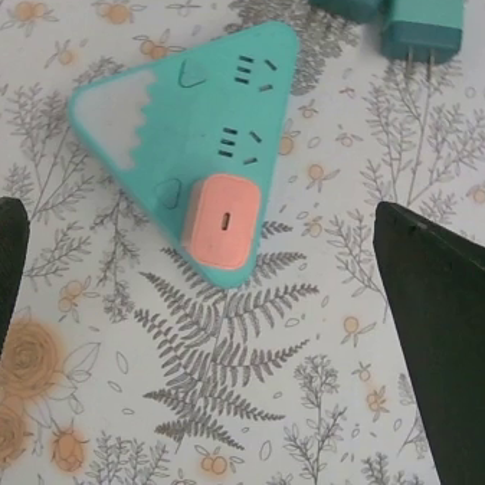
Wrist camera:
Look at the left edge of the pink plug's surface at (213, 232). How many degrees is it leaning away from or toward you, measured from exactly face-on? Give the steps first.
Normal (right, down, forward): (0.14, 0.05, -0.99)
Result: 5 degrees toward me.

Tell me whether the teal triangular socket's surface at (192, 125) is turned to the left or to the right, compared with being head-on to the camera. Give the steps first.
Normal (right, down, forward): (0.23, 0.02, -0.97)
Result: To the right.

